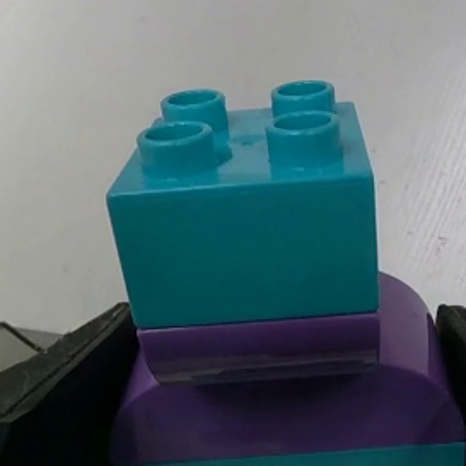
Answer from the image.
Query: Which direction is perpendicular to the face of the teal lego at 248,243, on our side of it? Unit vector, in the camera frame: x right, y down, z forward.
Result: (-0.06, 0.42, -0.91)
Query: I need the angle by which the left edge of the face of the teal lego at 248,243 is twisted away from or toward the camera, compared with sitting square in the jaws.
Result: 3 degrees toward
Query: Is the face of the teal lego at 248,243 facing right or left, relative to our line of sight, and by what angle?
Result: 2 degrees left
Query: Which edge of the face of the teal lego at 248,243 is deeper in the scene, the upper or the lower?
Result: lower
